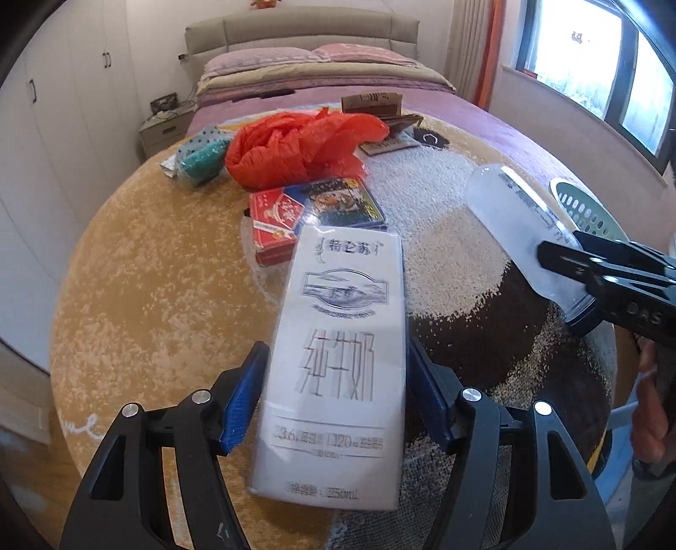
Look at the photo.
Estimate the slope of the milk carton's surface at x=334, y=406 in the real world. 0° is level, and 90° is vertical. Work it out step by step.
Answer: Normal (right, down, forward): (0.02, -0.62, -0.78)
Up: (0.04, -0.55, -0.83)
Result: 5 degrees
